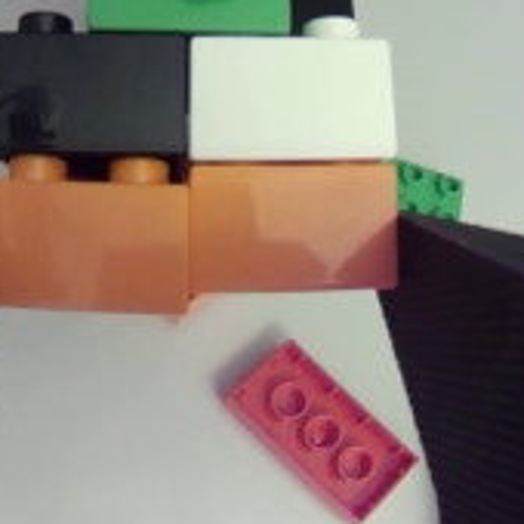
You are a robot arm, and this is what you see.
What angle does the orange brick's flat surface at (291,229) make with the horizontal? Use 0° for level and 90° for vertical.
26°.
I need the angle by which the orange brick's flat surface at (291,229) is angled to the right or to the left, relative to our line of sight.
12° right.
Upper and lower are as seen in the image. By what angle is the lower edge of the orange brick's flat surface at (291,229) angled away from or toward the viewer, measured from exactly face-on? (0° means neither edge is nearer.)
0°.
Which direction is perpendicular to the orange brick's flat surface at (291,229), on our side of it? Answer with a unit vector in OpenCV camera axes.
x=0.16, y=0.04, z=-0.99
